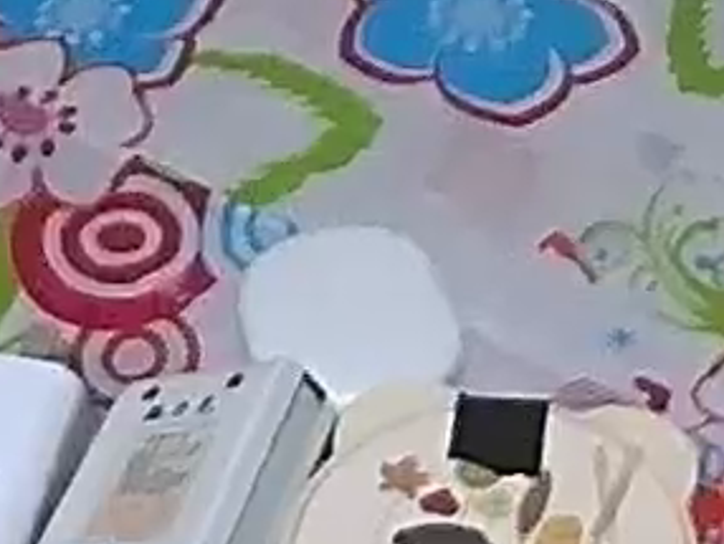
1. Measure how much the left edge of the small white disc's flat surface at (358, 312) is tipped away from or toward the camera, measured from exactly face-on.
4 deg away.
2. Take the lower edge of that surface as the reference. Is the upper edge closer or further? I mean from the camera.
Further.
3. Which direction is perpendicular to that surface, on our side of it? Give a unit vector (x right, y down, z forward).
x=-0.06, y=-0.62, z=-0.78
